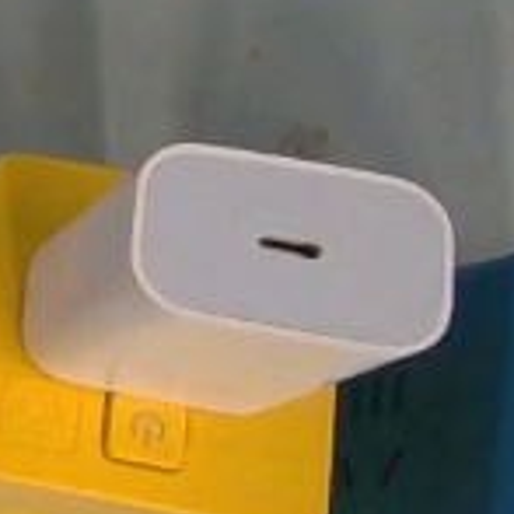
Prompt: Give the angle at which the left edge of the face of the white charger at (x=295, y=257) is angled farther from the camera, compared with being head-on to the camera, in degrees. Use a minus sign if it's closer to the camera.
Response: -29

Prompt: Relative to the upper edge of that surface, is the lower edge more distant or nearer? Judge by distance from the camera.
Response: nearer

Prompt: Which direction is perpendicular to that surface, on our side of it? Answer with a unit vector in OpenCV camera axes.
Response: x=0.46, y=-0.26, z=-0.85

